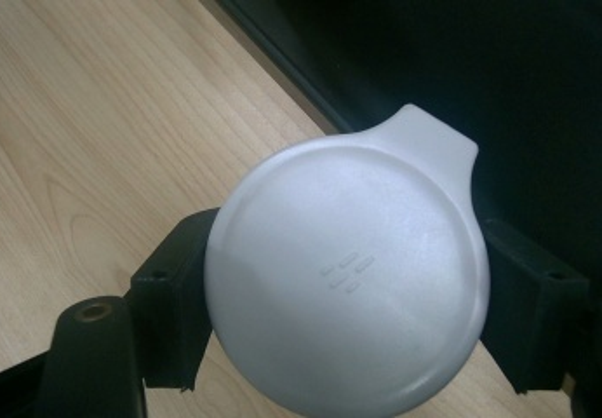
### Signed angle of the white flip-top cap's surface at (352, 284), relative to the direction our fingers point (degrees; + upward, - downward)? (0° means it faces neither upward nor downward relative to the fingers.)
32

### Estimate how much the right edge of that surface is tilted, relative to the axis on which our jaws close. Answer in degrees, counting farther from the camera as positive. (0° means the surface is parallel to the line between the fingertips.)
-2

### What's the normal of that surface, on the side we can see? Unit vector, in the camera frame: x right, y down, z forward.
(-0.04, -0.24, -0.97)

